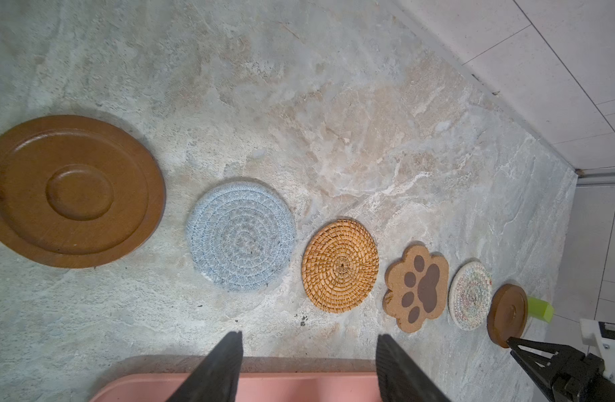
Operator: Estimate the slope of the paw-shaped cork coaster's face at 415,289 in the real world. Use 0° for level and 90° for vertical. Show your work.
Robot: Normal (right, down, forward): (0.37, 0.01, -0.93)
Up: (0.37, 0.01, -0.93)
Result: 0°
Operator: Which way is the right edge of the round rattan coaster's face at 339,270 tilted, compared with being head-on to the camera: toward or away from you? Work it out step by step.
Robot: Normal (right, down, forward): (0.35, 0.01, -0.93)
Result: Away from me
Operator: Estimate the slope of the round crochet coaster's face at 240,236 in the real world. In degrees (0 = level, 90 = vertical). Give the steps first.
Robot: Normal (right, down, forward): (0.36, 0.02, -0.93)
Up: (0.37, 0.01, -0.93)
Result: 1°
